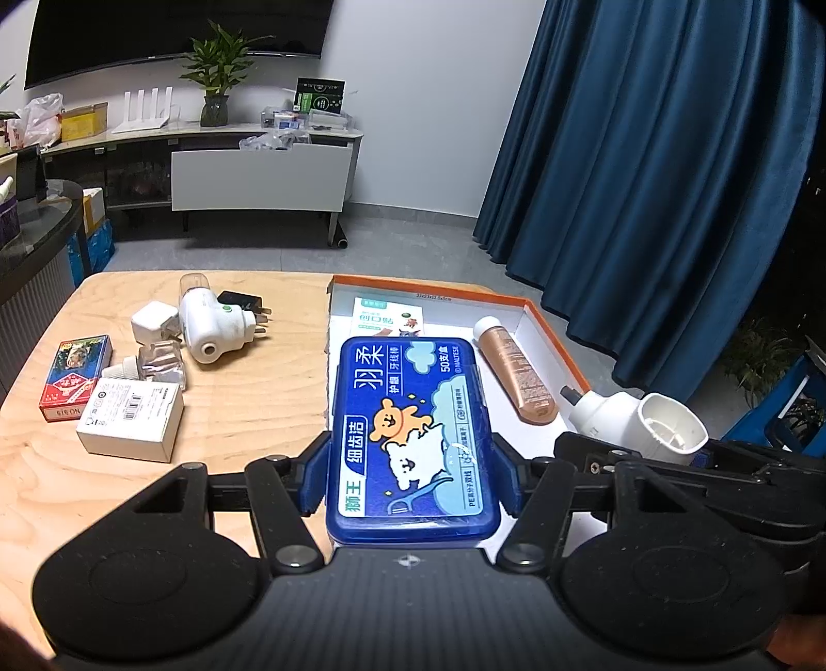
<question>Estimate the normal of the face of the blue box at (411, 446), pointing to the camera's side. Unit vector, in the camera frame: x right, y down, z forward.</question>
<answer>(0.03, -0.71, -0.70)</answer>
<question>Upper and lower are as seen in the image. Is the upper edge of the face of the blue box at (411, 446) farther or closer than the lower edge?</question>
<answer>Farther</answer>
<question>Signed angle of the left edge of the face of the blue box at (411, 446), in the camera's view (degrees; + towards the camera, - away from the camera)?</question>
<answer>2</answer>
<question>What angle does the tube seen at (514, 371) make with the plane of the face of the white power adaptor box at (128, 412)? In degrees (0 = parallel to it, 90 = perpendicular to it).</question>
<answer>10 deg</answer>
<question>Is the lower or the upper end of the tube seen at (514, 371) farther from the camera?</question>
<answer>Upper</answer>
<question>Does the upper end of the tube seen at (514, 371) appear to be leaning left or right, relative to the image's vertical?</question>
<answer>Left</answer>
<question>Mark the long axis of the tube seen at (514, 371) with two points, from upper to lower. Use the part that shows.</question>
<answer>(481, 318) and (545, 425)</answer>
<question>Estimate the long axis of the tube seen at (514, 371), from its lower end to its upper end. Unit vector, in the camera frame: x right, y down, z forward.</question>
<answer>(-0.35, -0.73, 0.59)</answer>
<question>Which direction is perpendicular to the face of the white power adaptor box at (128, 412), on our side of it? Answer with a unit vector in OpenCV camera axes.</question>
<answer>(0.22, -0.80, -0.55)</answer>
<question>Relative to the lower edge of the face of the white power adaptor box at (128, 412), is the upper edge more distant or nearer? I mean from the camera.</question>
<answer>More distant</answer>
